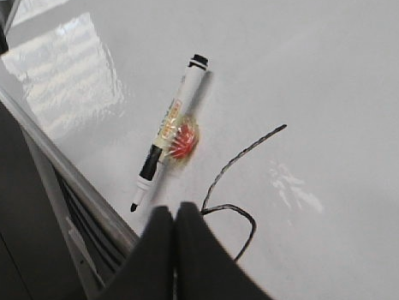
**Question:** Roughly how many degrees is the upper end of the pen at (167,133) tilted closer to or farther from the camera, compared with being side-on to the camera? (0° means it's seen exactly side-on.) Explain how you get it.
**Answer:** Ends: upper (202,56); lower (131,211)
Axis, lower to upper (right, down, forward): (0.42, -0.91, -0.06)
Result: 4° closer to the camera

